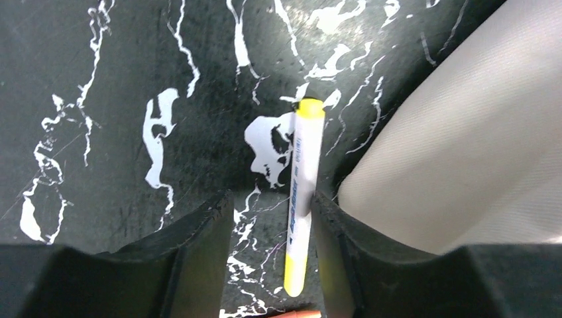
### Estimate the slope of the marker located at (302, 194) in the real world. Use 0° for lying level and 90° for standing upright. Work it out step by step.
Ends: lower (291, 296); upper (311, 98)
Axis, upper to lower (right, down, forward): [-0.05, 0.88, 0.47]
Up: [0.12, 0.45, -0.89]
Result: 2°

